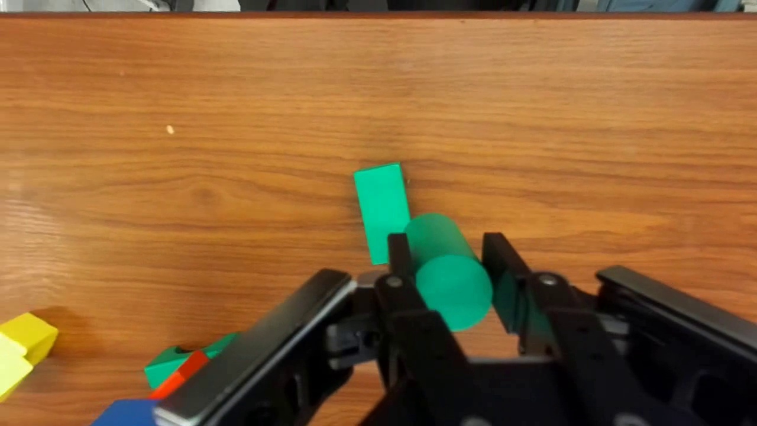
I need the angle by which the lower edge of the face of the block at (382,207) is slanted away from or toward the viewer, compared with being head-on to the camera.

10 deg away

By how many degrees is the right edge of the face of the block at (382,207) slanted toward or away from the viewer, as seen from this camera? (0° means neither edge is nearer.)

4 deg toward

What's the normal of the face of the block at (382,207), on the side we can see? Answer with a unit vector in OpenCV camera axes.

x=-0.08, y=0.19, z=-0.98

